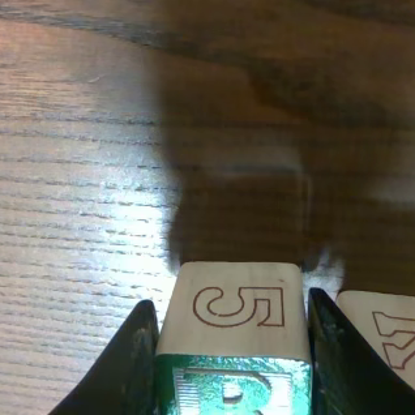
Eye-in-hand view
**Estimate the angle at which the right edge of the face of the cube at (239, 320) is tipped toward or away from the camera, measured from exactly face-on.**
0°

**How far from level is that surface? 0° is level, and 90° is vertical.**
89°

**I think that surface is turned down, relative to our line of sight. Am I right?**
No

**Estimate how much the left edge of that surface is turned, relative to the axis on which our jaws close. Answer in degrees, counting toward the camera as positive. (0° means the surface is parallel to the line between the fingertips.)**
-1

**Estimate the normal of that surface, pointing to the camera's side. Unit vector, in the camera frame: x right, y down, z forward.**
x=-0.03, y=-0.89, z=-0.45

